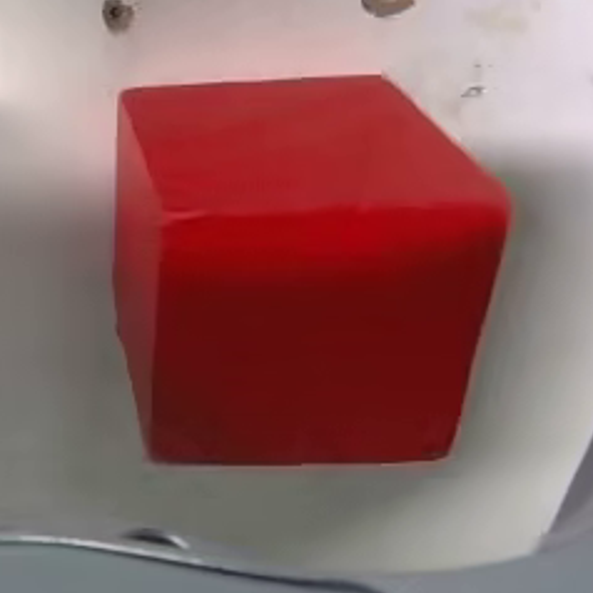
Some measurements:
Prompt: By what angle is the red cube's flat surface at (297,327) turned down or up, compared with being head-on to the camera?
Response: 36° down

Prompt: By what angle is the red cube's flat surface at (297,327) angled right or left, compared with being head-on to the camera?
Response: 17° right

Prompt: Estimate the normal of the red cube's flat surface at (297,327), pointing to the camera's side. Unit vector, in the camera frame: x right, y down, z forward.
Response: [0.25, 0.55, -0.80]

